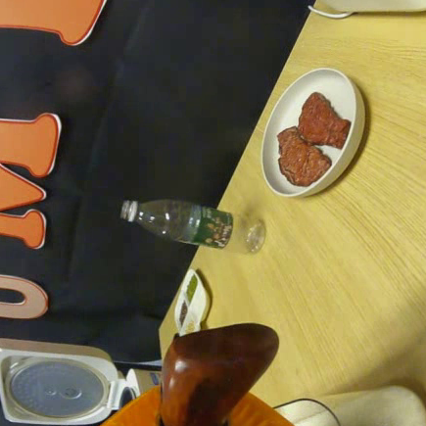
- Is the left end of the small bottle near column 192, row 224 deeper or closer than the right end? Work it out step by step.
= Ends: left column 121, row 210; right column 264, row 239
Axis, right to left (right, down, forward): (-0.94, -0.24, -0.25)
Result: Closer
